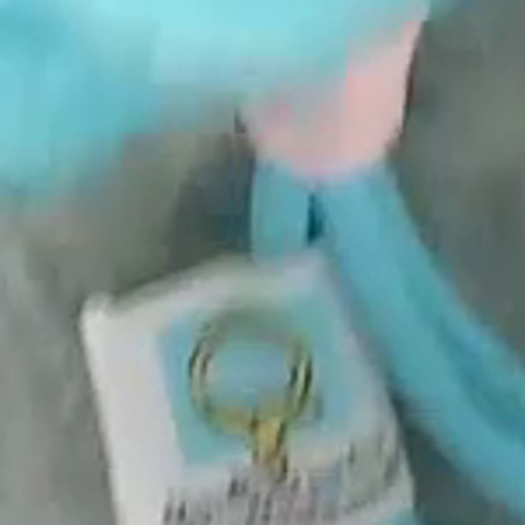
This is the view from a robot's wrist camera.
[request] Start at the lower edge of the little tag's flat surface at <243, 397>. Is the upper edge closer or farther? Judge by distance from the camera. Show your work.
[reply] Normal (right, down, forward): (0.24, 0.17, -0.96)
Result: closer
